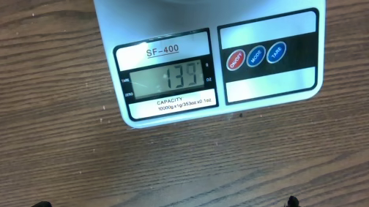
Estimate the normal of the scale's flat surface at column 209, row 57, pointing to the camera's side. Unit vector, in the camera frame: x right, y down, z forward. (0.05, 0.21, -0.98)
